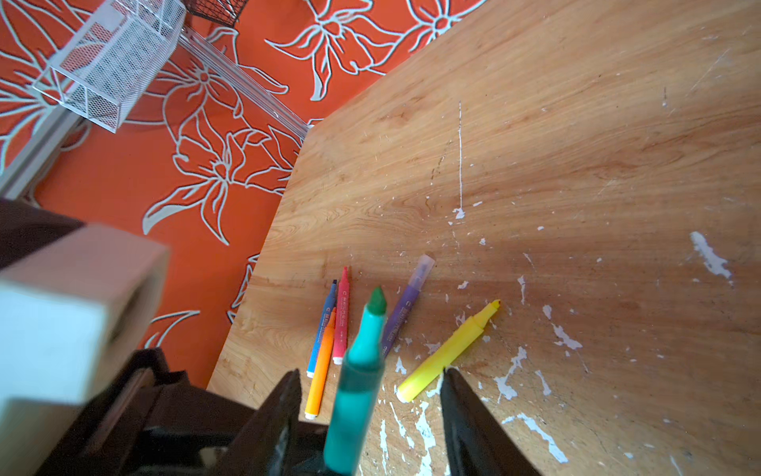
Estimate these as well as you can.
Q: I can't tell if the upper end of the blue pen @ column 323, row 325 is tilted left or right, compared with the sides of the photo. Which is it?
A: Right.
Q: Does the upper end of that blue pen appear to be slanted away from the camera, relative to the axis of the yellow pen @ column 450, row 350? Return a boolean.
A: True
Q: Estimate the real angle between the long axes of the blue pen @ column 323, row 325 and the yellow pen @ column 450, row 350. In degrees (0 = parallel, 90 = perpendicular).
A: 43 degrees.
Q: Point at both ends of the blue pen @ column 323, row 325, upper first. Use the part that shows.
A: column 336, row 280 and column 307, row 377
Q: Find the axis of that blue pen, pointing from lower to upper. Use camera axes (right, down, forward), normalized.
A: (0.24, -0.89, 0.39)
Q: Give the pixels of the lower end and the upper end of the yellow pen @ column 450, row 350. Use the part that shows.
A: column 400, row 401 and column 499, row 300
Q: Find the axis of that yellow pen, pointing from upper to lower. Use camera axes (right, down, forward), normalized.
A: (-0.65, 0.74, 0.20)
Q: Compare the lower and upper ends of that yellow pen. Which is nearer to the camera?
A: Upper.
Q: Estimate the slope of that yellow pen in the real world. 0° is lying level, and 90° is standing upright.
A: 0 degrees.
